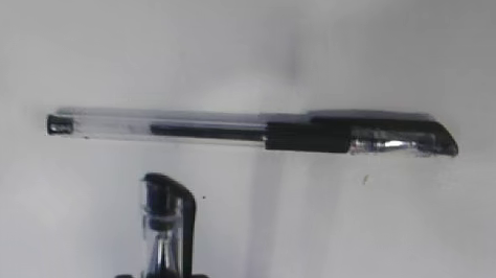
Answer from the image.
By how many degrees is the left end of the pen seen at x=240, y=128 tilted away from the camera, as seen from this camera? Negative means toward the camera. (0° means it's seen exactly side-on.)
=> -1
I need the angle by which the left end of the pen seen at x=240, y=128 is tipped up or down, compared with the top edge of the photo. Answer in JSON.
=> {"direction": "up", "degrees": 2}
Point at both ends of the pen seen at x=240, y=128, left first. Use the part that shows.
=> x=47, y=121 and x=459, y=136
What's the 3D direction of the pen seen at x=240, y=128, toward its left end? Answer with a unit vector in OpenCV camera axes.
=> (-1.00, -0.05, -0.03)
